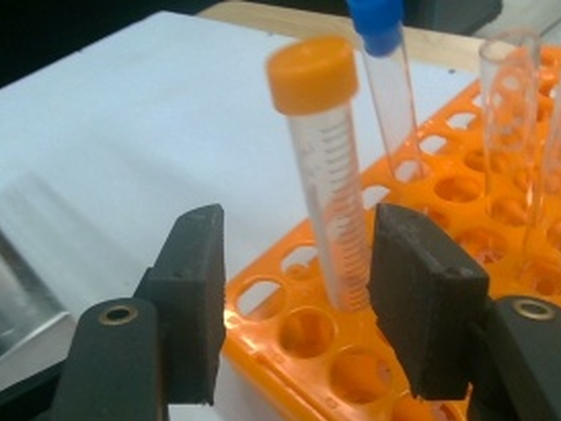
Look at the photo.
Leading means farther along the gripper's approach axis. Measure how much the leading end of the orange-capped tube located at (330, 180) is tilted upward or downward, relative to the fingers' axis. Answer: Downward by 64 degrees.
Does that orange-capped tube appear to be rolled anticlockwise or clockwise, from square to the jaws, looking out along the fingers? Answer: Anticlockwise.
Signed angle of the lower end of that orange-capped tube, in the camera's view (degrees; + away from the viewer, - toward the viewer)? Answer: 40
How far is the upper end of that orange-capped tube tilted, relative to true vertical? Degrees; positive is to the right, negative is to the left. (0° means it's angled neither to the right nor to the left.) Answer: -4
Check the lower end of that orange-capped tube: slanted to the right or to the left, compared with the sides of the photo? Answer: To the right.
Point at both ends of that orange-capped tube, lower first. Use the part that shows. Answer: (353, 310) and (304, 40)
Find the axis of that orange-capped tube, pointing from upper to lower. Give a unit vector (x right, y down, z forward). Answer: [0.22, 0.75, 0.62]
